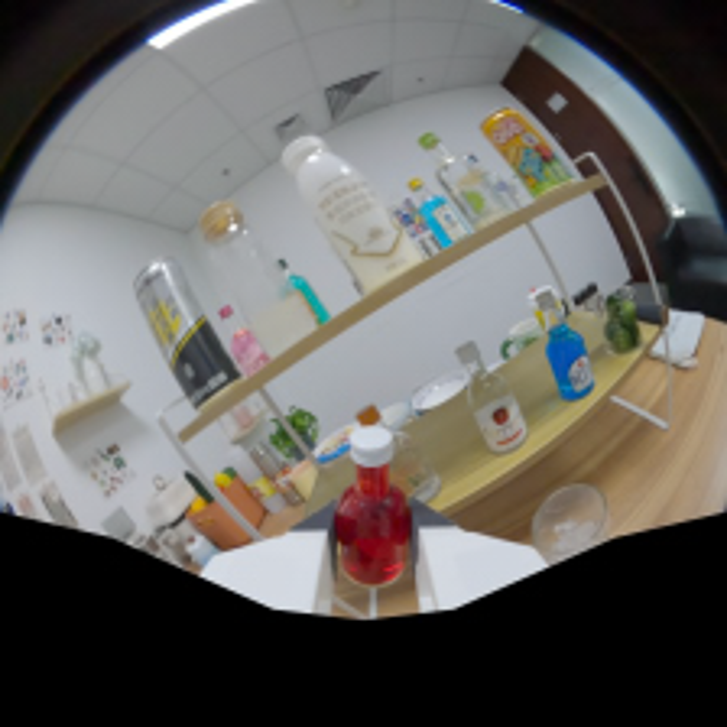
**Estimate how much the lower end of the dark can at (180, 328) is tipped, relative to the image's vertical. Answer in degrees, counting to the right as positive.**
26

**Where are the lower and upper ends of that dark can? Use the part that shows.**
(216, 392) and (152, 262)

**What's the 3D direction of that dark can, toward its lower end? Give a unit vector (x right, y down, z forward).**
x=0.52, y=0.84, z=0.13

